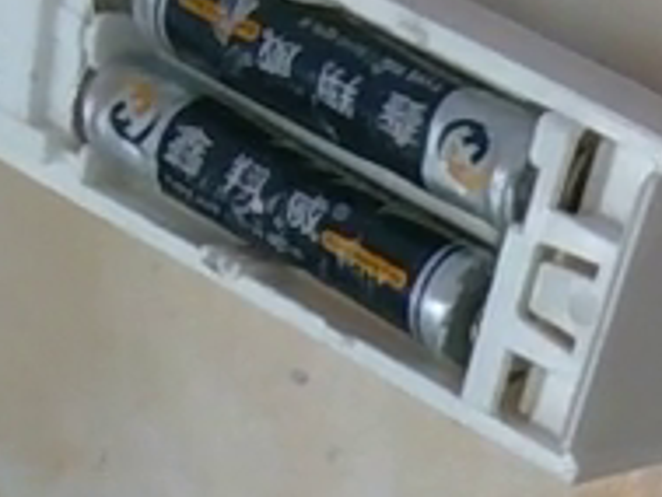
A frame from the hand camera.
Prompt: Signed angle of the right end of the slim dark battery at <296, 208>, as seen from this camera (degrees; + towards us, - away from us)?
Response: 39

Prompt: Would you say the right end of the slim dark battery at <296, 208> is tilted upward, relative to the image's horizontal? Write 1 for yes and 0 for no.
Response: 0

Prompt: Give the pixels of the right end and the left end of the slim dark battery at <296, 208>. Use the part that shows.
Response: <487, 315> and <81, 87>

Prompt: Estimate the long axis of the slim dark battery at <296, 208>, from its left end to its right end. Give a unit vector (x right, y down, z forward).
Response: x=0.71, y=0.38, z=-0.60

